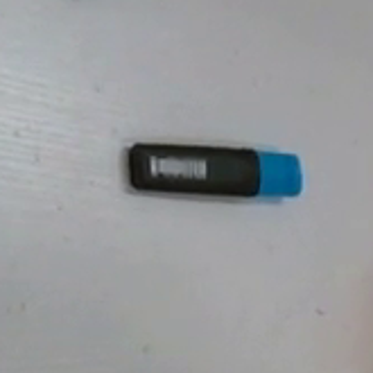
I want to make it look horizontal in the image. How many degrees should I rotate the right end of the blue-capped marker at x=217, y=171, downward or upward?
Turn it 5 deg upward.
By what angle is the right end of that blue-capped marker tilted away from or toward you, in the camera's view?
34 deg away from me.
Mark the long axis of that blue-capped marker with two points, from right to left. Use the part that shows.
x=302, y=179 and x=129, y=163
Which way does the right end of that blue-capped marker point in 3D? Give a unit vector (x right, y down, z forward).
x=0.85, y=0.06, z=0.53
